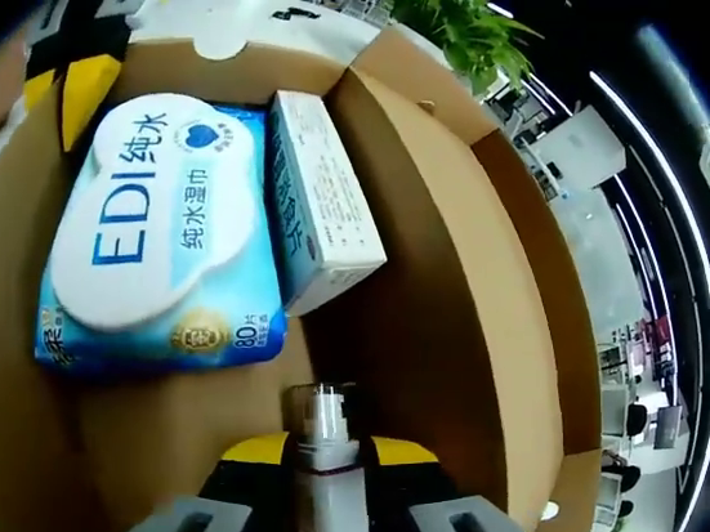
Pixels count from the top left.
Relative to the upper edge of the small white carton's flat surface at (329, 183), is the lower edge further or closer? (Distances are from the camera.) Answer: Closer.
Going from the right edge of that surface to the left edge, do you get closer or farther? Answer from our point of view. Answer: Closer.
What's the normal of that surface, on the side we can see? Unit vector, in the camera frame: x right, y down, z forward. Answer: x=0.47, y=-0.43, z=-0.77
